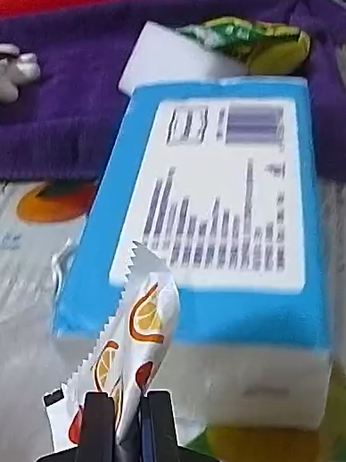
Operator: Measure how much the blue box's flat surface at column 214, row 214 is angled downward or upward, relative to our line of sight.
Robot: Up by 47 degrees
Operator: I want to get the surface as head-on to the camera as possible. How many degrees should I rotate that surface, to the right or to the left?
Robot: Turn it right by 6 degrees
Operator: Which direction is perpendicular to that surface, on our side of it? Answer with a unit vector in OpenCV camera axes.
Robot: (-0.13, -0.71, -0.70)
